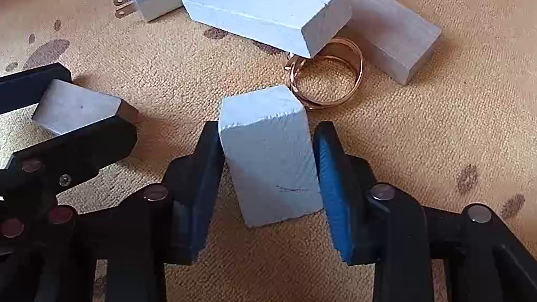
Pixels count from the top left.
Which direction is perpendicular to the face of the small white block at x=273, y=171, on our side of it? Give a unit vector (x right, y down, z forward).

[0.05, 0.34, -0.94]

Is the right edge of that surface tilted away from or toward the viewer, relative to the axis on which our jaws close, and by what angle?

3 deg away

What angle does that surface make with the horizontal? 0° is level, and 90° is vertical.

42 deg

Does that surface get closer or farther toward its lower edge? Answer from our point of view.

farther

